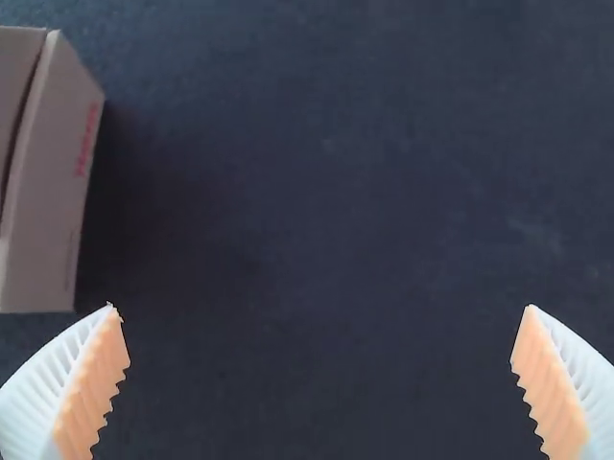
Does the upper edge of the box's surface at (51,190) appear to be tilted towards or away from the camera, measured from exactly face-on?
Towards
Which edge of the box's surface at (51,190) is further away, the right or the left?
Right
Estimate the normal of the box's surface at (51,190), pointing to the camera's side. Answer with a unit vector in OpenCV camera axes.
[0.99, 0.11, 0.07]
